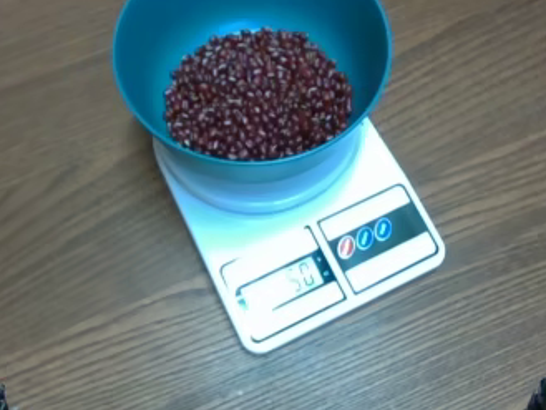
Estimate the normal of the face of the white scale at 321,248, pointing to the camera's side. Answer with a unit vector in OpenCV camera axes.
x=0.04, y=-0.31, z=-0.95
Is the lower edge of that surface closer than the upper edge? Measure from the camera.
yes
